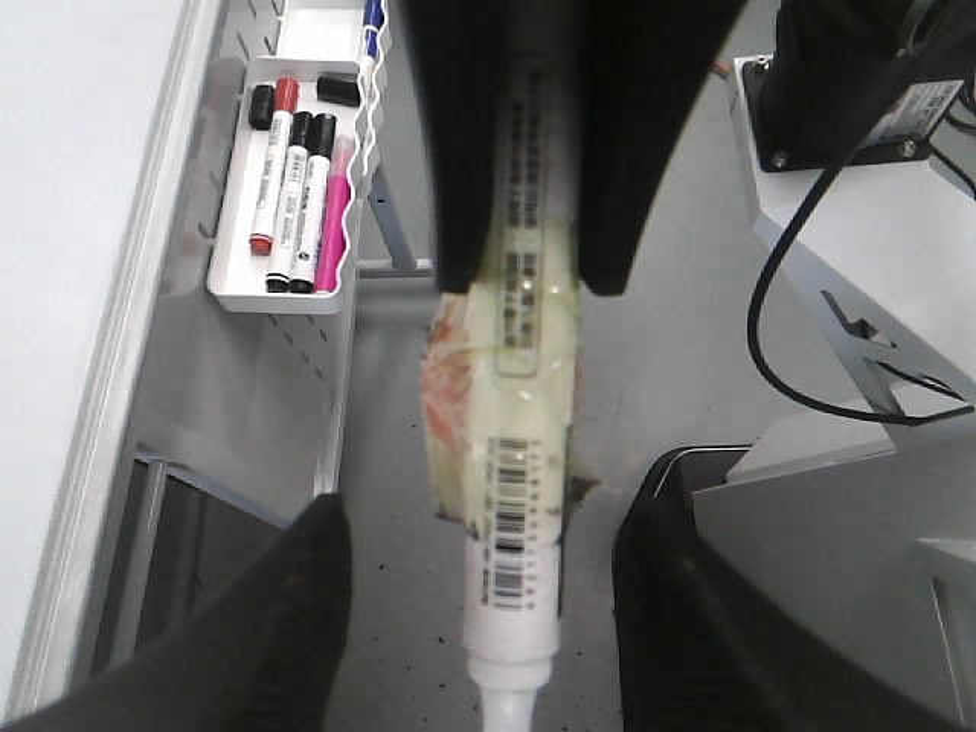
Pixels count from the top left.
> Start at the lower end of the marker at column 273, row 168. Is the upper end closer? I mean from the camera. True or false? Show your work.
Ends: upper column 289, row 77; lower column 258, row 255
Axis, lower to upper (right, down, forward): x=0.02, y=-0.92, z=0.39
Result: false
